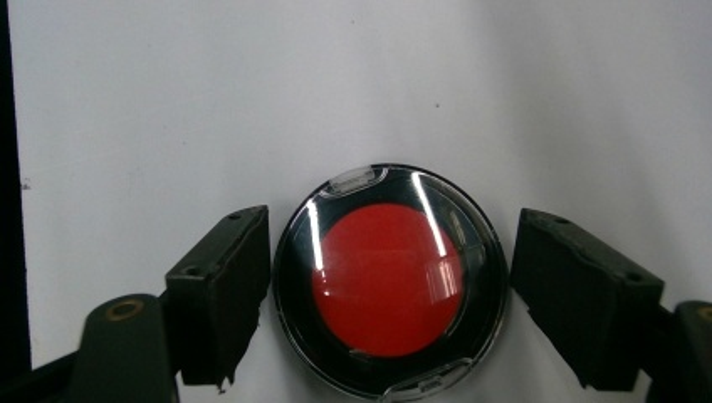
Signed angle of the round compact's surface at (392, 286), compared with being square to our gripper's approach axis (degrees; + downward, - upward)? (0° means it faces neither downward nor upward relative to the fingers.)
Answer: -29
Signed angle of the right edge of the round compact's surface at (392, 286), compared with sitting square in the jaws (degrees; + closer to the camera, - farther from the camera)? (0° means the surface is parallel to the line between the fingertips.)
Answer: 1
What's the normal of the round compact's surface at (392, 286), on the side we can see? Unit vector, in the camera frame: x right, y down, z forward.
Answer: [-0.01, -0.20, -0.98]
